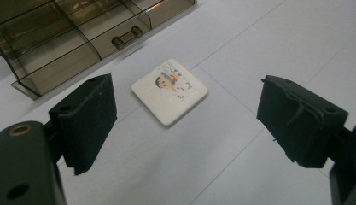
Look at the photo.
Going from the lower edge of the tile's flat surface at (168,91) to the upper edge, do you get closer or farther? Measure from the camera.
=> farther
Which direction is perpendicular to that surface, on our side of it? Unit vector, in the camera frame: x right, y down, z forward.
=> (-0.02, -0.45, -0.89)
